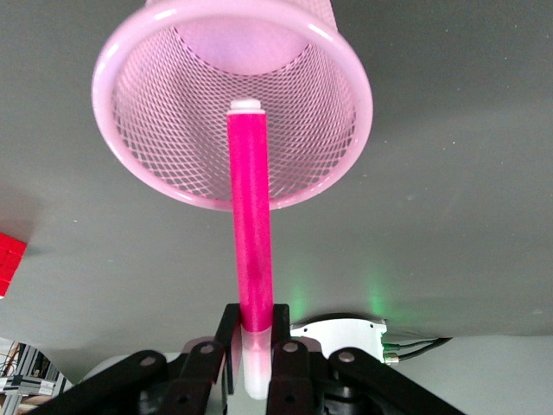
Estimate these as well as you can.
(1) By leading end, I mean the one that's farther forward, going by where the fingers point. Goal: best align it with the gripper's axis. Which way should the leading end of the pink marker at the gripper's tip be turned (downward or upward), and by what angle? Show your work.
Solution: Ends: lower [259, 399]; upper [246, 99]
Axis, upper to lower (right, down, forward): [0.02, 0.94, 0.33]
Fingers: [0.01, -0.08, 1.00]
Result: Turn it 75 deg up.
